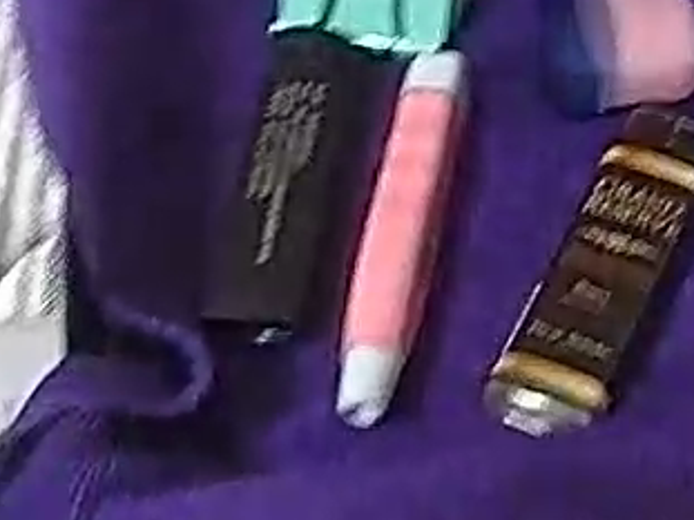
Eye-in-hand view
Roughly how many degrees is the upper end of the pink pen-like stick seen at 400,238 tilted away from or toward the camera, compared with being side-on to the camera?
34° away
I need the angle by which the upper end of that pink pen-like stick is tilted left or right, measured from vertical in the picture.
13° right
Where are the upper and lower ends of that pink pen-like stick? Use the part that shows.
445,51 and 357,426
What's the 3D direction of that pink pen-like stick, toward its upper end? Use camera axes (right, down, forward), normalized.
(0.21, -0.82, 0.52)
